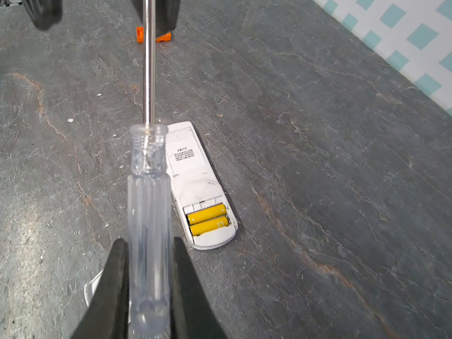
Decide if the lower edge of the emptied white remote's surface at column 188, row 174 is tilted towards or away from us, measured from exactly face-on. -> towards
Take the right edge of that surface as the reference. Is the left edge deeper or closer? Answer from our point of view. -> closer
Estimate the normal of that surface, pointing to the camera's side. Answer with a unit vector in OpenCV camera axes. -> [0.26, -0.41, -0.87]
